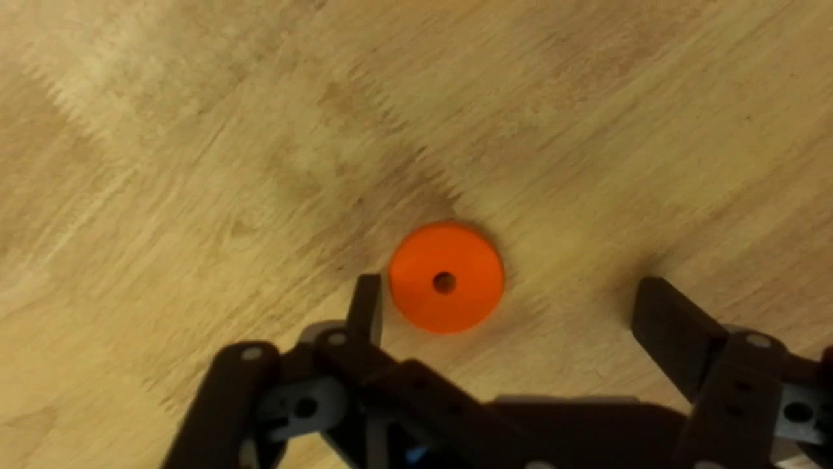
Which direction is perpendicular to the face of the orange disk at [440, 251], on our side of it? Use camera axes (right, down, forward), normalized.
[-0.08, 0.23, -0.97]
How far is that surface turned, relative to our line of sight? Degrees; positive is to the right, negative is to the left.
-2
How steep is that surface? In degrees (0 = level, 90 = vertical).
2 degrees
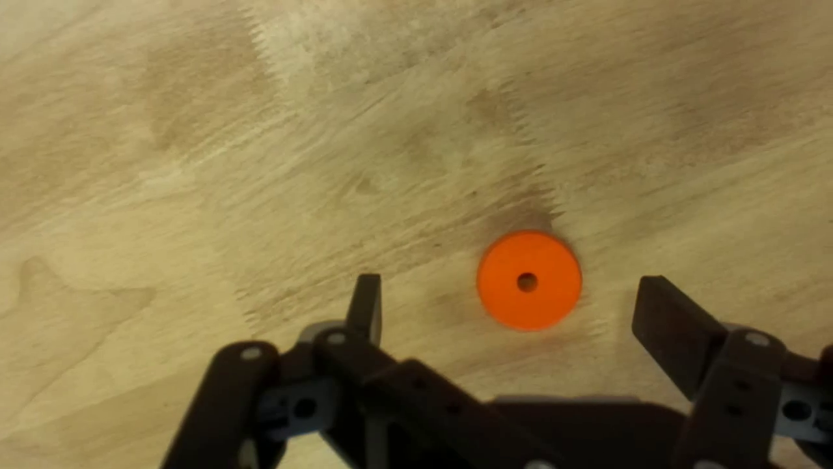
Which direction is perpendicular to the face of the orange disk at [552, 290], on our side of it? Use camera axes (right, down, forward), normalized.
[-0.17, 0.14, -0.97]
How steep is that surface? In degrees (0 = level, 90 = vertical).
2 degrees
